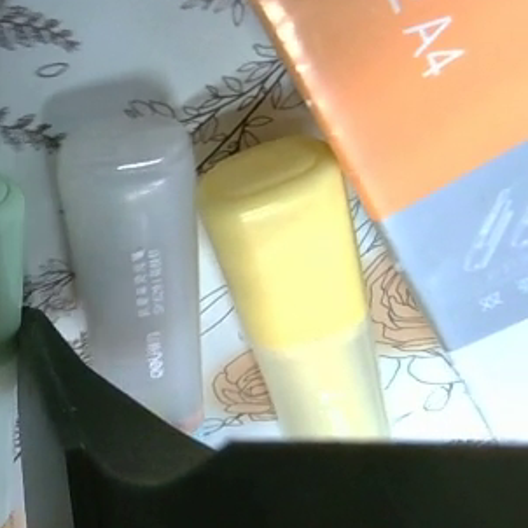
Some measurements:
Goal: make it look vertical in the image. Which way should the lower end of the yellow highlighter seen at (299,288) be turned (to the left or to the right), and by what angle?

turn it 16 degrees to the left

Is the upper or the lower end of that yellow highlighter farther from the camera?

the lower end

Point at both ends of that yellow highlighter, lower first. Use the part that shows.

(342,443) and (259,144)

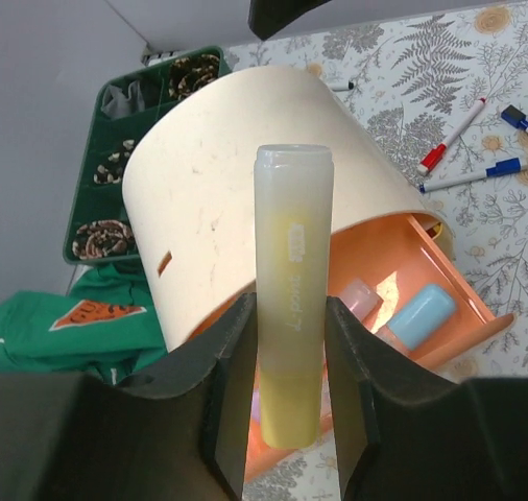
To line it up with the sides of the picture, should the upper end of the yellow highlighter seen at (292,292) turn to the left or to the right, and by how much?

0 degrees

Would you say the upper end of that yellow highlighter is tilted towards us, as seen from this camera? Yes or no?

yes

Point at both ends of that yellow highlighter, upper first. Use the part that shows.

(292,145) and (291,448)

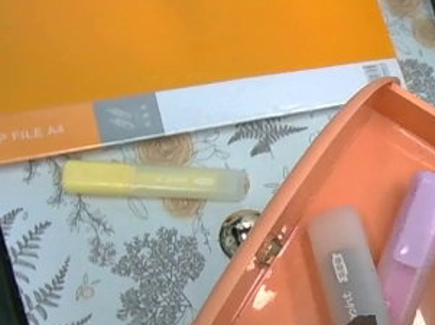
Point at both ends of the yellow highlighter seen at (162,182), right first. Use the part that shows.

(249,186) and (62,178)

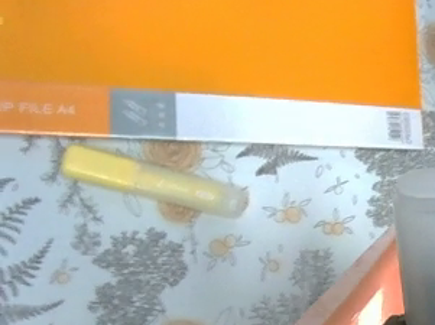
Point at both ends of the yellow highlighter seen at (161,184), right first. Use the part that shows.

(246,206) and (63,158)

